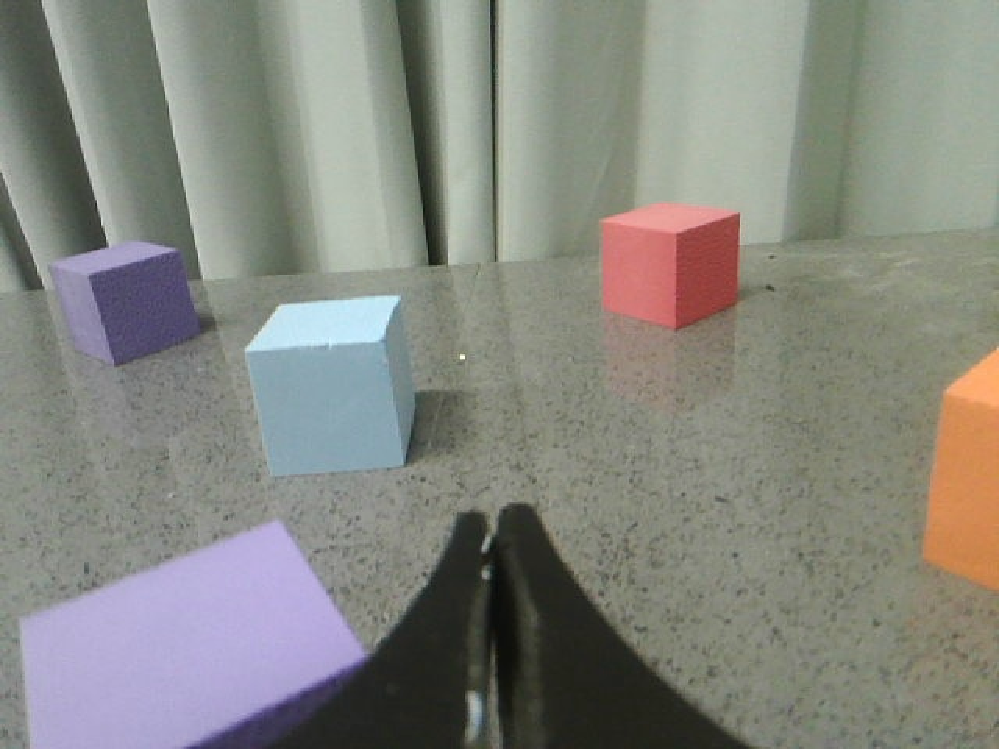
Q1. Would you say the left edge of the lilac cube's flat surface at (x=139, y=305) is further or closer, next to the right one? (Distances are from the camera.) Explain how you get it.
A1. Normal (right, down, forward): (0.77, 0.19, -0.60)
Result: closer

